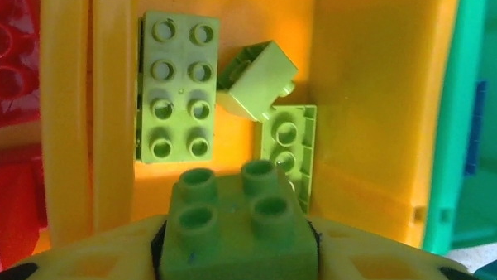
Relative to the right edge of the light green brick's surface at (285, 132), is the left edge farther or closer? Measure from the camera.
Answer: Closer
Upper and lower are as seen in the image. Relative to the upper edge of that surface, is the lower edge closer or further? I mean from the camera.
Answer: Further
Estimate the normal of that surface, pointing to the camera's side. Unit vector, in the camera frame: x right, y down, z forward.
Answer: (0.36, 0.24, -0.90)
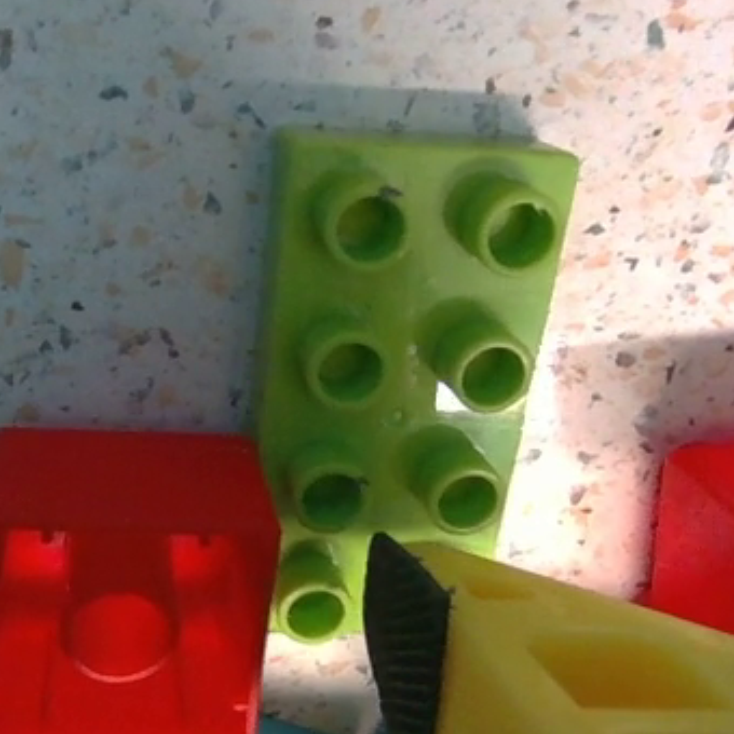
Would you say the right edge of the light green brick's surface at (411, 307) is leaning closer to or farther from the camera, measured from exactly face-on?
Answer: Farther
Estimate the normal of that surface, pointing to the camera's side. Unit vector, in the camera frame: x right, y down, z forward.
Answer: (0.22, 0.43, -0.88)
